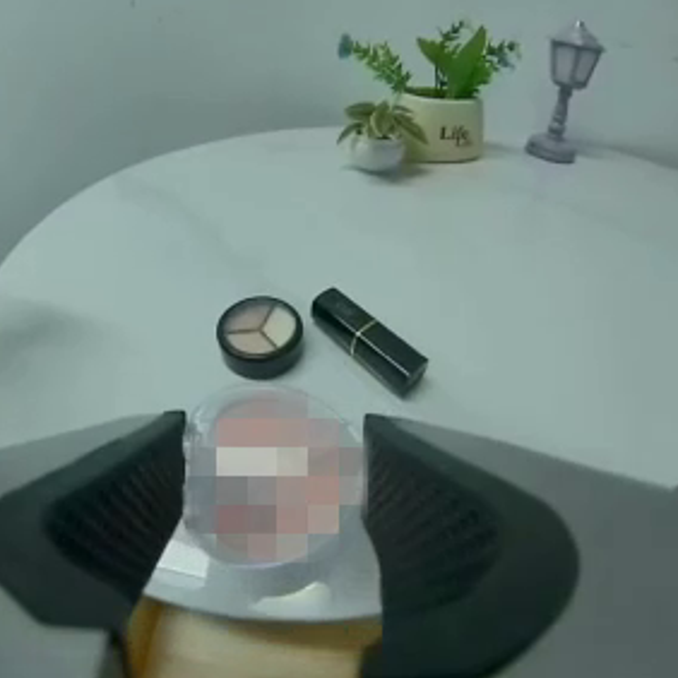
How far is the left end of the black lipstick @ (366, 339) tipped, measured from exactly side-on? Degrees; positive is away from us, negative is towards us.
19
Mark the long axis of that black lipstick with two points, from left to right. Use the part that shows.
(316, 296) and (419, 383)
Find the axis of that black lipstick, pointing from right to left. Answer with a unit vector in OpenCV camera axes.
[-0.69, -0.62, 0.38]
